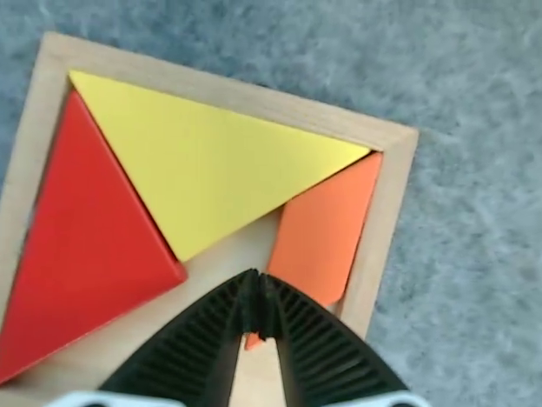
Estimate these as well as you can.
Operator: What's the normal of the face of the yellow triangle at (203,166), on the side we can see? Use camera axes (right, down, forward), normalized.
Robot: (-0.04, 0.10, -0.99)
